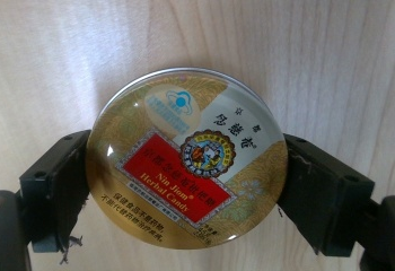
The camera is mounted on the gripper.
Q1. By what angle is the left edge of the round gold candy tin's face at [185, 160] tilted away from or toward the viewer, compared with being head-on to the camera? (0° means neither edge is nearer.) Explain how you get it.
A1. Normal (right, down, forward): (0.09, 0.34, -0.94)
Result: 3 degrees toward the viewer

